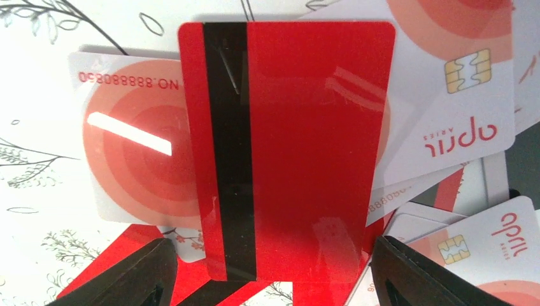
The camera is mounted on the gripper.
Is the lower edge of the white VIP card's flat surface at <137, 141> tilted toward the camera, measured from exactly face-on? no
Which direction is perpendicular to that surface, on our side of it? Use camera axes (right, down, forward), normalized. (-0.04, 0.38, -0.93)
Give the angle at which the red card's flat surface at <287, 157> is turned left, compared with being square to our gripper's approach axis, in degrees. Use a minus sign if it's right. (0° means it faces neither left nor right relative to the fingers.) 0
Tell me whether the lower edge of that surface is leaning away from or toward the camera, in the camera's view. away
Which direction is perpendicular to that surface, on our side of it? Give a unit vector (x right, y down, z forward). (-0.02, 0.37, -0.93)
